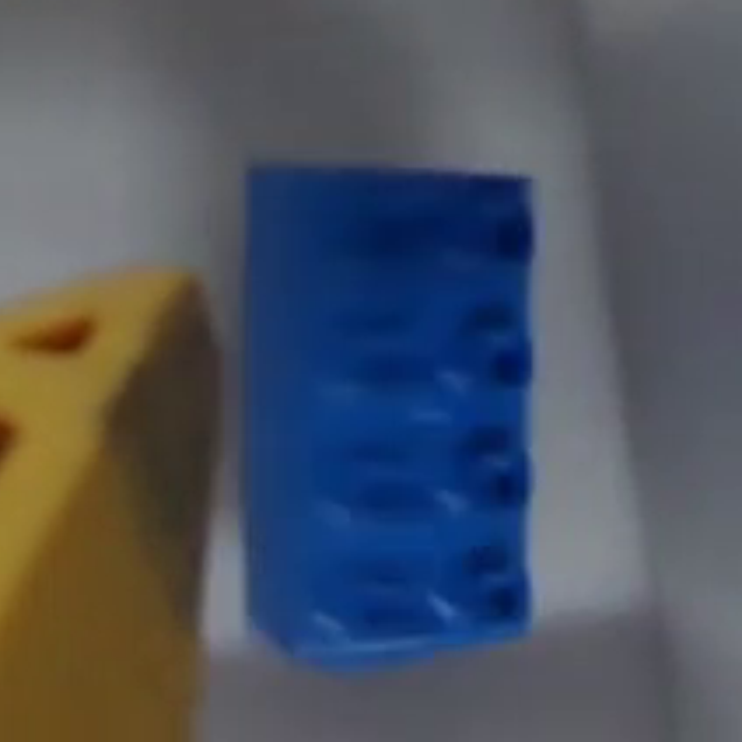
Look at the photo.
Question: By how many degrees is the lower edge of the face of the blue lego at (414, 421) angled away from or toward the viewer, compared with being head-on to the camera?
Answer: toward by 6°

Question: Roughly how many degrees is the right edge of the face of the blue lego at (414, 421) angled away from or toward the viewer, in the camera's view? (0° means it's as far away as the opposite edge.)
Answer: away by 4°

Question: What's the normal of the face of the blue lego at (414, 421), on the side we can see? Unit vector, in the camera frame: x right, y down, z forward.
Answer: (0.04, -0.14, -0.99)

